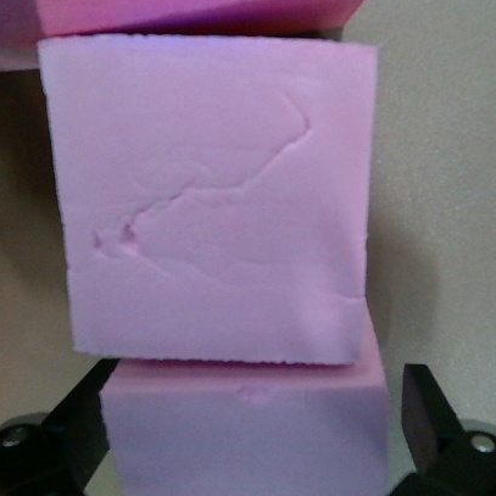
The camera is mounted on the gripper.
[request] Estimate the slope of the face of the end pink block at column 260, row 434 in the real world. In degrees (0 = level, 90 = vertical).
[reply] 2°
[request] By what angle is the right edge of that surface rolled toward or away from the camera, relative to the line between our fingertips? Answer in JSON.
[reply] {"direction": "toward", "degrees": 1}
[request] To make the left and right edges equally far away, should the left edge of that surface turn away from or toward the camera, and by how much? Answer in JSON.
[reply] {"turn": "toward", "degrees": 5}
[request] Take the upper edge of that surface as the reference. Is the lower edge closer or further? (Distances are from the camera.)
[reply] Further
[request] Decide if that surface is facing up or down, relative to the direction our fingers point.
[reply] Down
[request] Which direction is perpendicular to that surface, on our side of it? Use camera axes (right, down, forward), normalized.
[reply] [-0.10, 0.35, -0.93]
